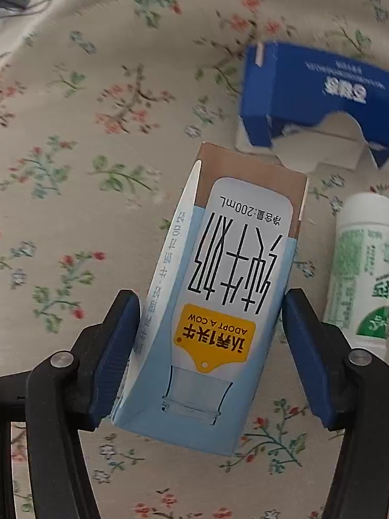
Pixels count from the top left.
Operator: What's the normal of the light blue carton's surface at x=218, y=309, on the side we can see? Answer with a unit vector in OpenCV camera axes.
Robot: (0.03, -0.08, -1.00)
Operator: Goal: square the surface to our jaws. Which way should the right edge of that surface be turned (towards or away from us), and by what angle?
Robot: Turn it towards us by 4 deg
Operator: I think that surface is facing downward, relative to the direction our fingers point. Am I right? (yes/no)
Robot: No
